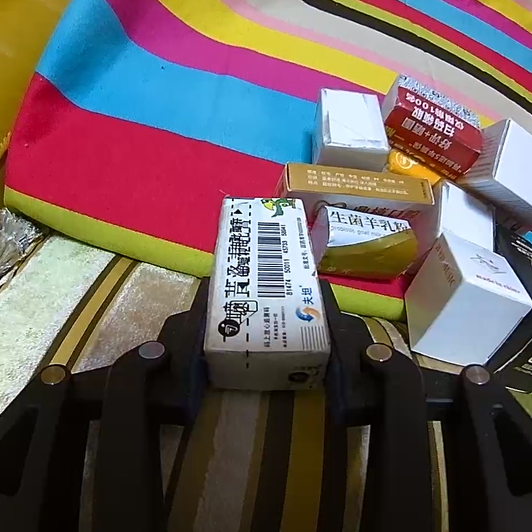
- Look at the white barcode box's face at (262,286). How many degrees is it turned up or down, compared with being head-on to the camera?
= Up by 38°
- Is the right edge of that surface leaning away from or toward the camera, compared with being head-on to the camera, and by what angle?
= Away from the camera by 2°
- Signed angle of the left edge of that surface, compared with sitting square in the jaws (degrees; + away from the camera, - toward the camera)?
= -1
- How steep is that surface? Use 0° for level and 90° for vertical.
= 23°
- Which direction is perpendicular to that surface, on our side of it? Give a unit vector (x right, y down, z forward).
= (0.04, -0.66, -0.75)
